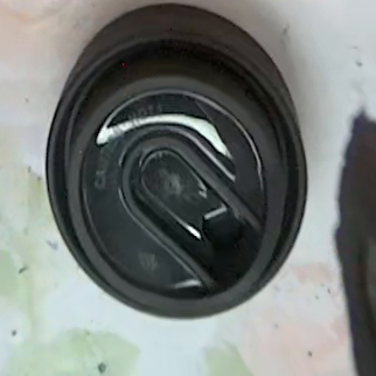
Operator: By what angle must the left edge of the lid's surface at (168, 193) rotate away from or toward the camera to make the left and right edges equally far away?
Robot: turn it toward the camera by 4 degrees
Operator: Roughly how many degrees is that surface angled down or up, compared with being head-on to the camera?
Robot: down by 27 degrees
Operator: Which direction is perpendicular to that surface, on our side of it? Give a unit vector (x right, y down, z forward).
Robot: [-0.03, 0.45, -0.89]
